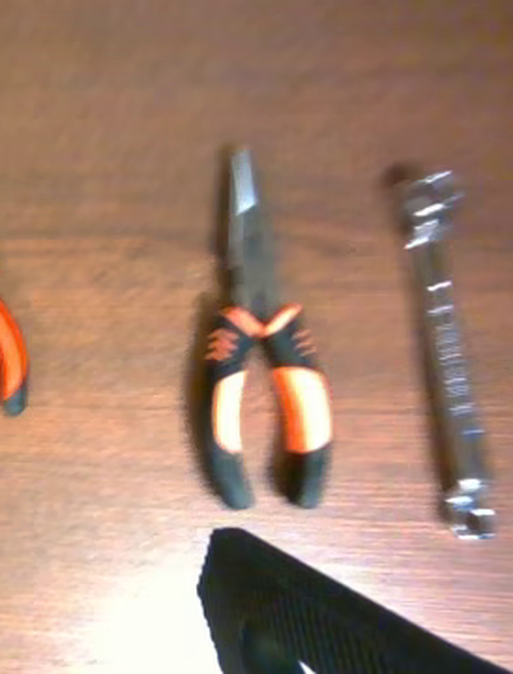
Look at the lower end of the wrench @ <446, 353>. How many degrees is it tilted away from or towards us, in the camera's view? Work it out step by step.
Ends: lower <480, 540>; upper <416, 177>
Axis, upper to lower (right, down, forward): (0.12, 0.99, -0.05)
Result: 0 degrees
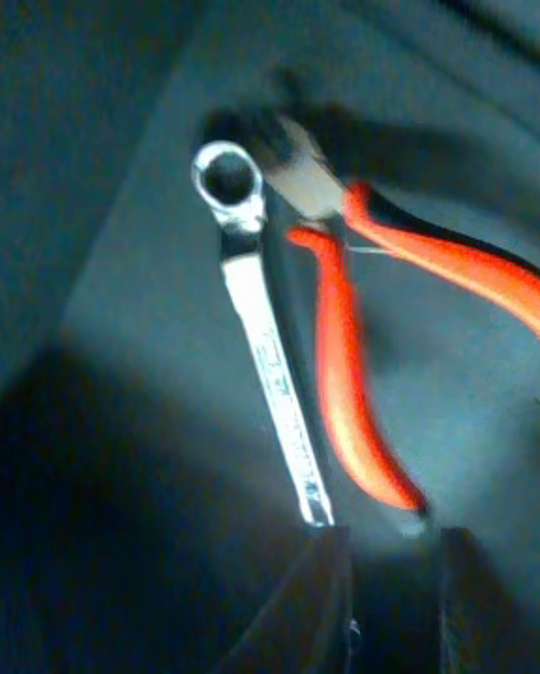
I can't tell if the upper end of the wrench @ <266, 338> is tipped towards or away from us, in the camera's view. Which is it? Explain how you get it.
Ends: upper <216, 141>; lower <316, 529>
Axis, lower to upper (right, down, forward): (-0.23, -0.92, -0.31)
Result: towards us
